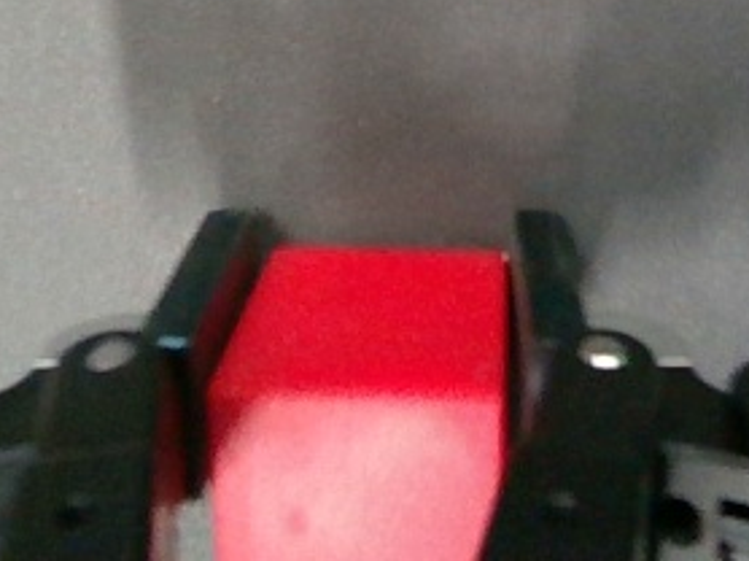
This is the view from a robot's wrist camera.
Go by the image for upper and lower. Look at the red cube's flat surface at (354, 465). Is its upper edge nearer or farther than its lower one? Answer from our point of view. nearer
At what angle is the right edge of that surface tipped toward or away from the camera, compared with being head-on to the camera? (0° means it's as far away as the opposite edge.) 4 degrees toward the camera
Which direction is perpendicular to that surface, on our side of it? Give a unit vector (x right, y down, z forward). [-0.04, 0.39, -0.92]
